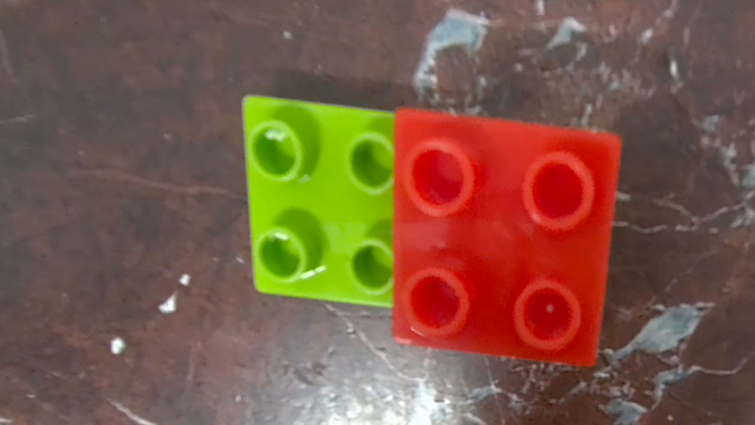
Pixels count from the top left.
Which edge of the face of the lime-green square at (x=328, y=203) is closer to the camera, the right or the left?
the right edge

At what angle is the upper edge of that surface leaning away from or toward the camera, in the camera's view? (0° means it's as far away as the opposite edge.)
5° toward the camera

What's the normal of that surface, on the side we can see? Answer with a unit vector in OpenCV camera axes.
x=-0.40, y=0.09, z=-0.91

